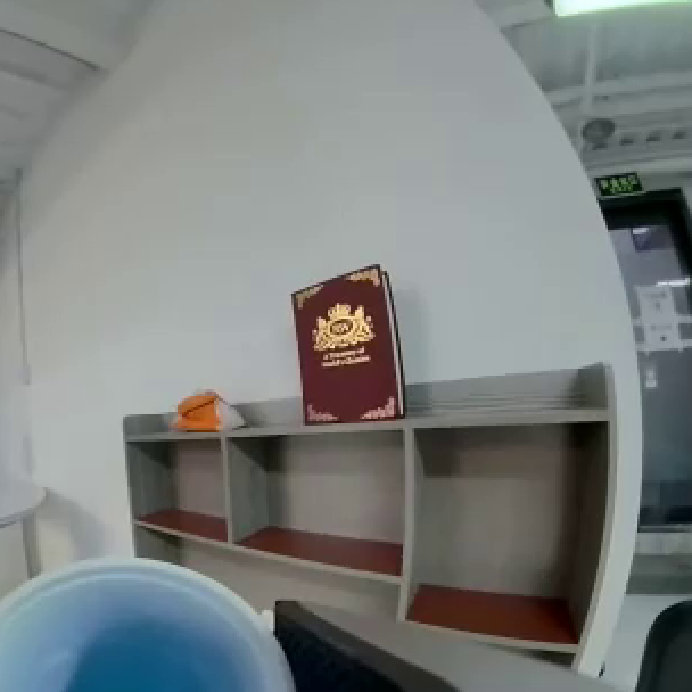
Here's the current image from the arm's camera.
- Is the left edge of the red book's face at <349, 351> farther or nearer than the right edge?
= farther
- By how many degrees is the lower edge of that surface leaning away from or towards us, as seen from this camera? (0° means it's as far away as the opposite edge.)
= towards by 7°
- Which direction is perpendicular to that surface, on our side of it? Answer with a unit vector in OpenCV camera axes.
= [-0.41, -0.13, -0.90]
